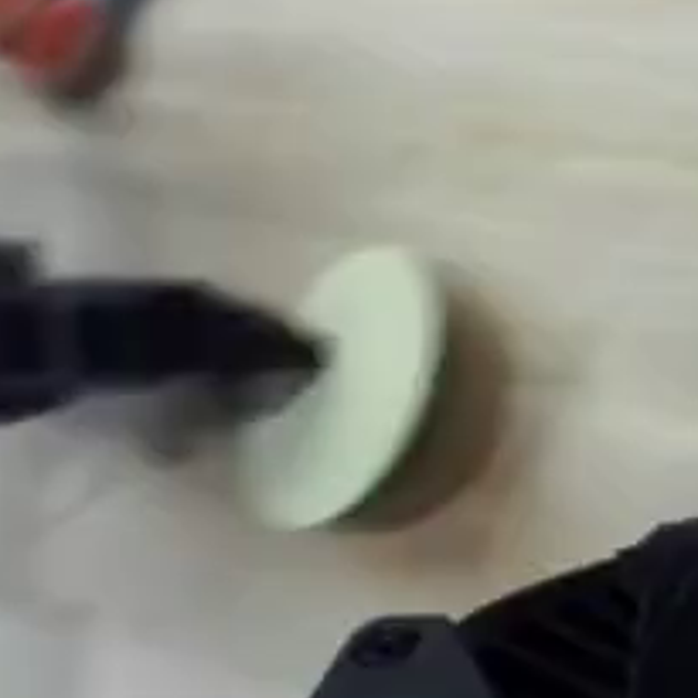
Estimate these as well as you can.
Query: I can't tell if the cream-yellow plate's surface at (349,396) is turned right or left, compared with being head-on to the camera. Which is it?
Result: left
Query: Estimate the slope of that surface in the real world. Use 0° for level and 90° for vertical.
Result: 12°
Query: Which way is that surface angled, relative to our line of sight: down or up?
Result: up
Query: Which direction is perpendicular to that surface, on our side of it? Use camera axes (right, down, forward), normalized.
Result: x=-0.77, y=-0.26, z=-0.59
